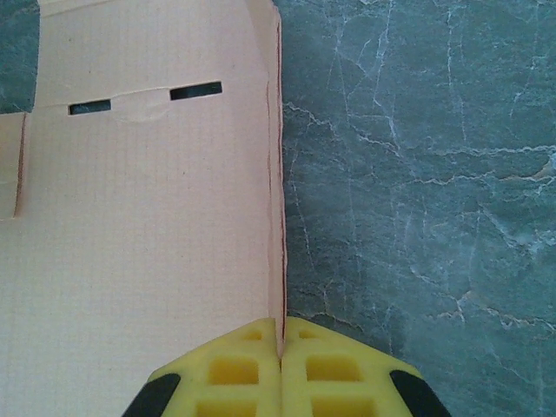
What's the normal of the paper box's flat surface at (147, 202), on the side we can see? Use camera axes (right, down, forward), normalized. (-0.13, -0.12, -0.98)
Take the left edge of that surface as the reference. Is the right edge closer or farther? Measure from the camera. closer
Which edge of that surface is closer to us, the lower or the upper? lower
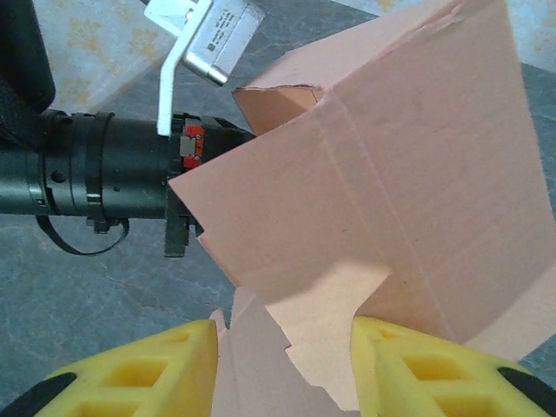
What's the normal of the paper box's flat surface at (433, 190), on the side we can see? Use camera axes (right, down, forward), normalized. (0.17, 0.29, -0.94)
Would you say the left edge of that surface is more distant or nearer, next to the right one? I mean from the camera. nearer
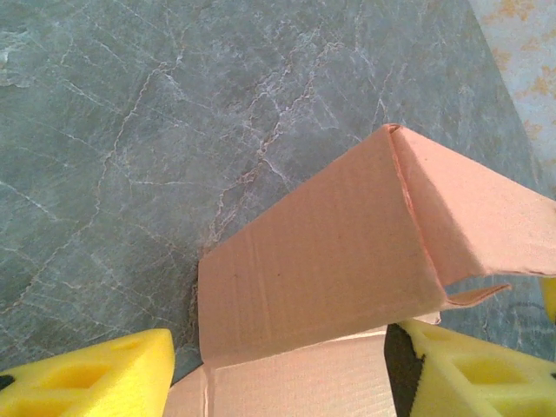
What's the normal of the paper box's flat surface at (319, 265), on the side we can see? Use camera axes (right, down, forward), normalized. (-0.79, -0.15, -0.59)
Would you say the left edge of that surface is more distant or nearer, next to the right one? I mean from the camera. more distant
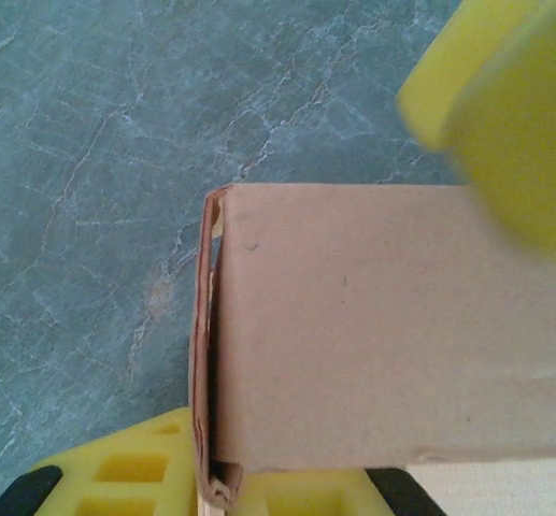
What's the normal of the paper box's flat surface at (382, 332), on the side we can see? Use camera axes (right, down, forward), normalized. (0.24, -0.32, -0.91)
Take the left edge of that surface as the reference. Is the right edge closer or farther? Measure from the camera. farther
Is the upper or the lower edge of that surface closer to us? lower
